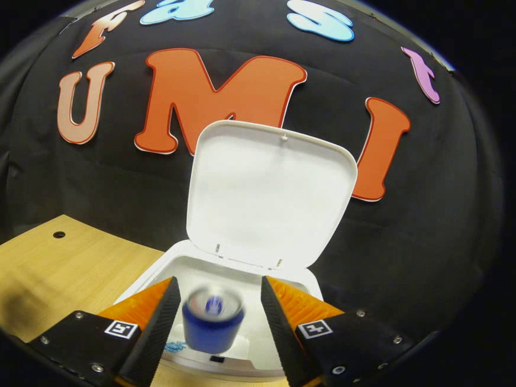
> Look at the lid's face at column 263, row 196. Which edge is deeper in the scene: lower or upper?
lower
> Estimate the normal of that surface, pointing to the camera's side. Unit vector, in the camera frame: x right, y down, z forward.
x=-0.04, y=0.34, z=-0.94
